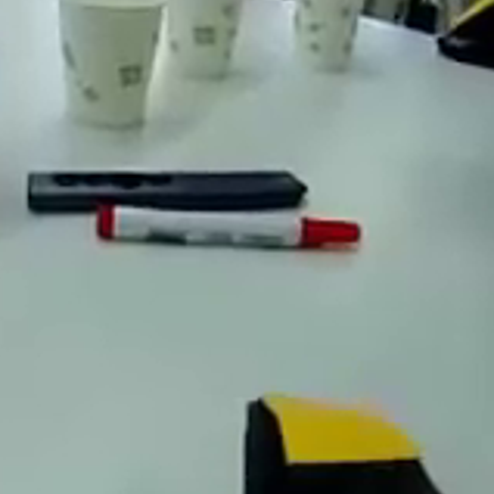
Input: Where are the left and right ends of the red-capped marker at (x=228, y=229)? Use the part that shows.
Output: (x=97, y=223) and (x=359, y=232)
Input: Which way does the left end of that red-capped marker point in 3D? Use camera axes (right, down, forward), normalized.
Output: [-0.97, -0.04, -0.24]
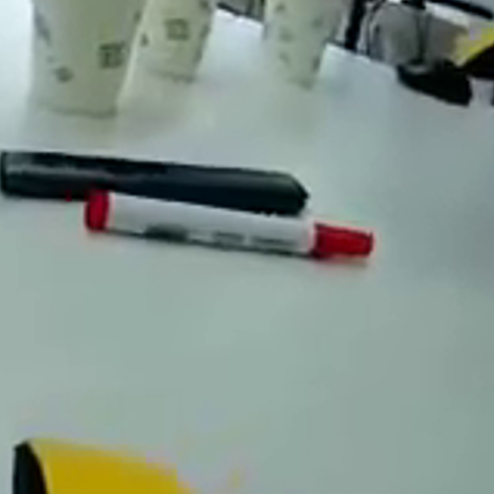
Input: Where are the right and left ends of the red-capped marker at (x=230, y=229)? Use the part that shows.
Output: (x=373, y=247) and (x=85, y=210)
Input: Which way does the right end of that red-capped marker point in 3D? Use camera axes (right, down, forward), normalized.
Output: [0.92, 0.12, 0.38]
